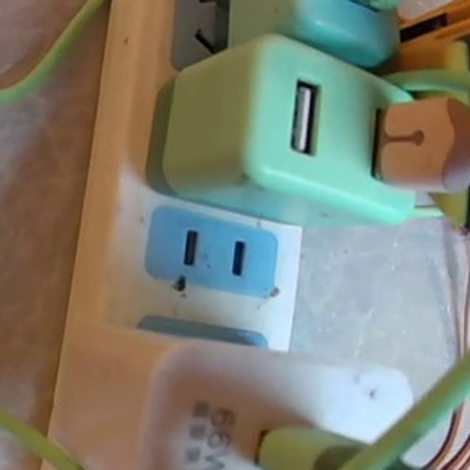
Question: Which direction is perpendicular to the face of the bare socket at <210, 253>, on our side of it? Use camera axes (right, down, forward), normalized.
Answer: x=0.45, y=-0.05, z=-0.89

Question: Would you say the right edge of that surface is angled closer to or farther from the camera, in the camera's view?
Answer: Farther

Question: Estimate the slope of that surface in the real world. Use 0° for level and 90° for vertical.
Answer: 4°

